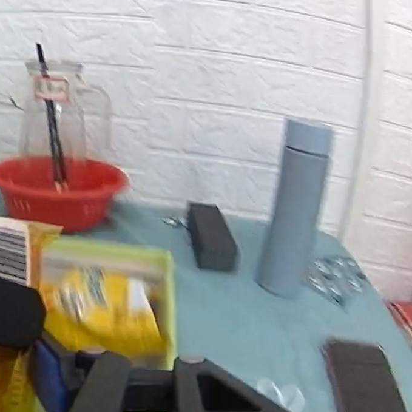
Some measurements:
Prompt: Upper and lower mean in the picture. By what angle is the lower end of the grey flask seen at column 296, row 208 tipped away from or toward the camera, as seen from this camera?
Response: 15° away

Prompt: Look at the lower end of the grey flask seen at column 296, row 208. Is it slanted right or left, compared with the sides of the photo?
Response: left

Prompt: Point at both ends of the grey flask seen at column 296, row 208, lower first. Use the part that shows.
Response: column 276, row 295 and column 308, row 120

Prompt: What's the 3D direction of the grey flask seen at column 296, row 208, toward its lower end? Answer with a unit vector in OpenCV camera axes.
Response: x=-0.15, y=0.95, z=0.29

